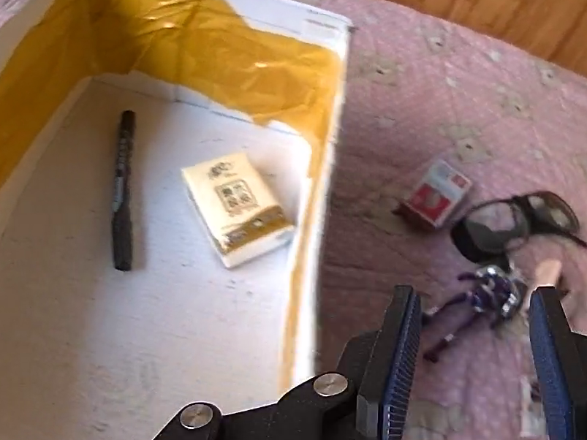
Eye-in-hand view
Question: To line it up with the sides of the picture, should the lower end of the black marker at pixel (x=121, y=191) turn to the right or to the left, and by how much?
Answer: turn it 2 deg right

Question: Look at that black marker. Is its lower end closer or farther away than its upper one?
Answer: closer

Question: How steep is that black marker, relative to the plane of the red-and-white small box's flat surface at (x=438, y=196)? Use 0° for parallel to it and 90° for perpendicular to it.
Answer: 0 deg

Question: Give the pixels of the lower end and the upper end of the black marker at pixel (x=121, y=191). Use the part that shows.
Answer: (x=122, y=271) and (x=127, y=111)

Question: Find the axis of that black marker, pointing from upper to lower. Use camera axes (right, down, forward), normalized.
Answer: [0.21, 0.83, -0.51]

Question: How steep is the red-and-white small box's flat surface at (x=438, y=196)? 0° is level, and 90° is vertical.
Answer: 1 deg

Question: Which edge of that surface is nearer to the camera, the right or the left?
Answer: left

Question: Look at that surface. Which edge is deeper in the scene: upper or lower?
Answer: upper

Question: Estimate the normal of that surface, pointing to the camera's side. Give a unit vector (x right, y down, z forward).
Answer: [0.15, -0.54, -0.83]

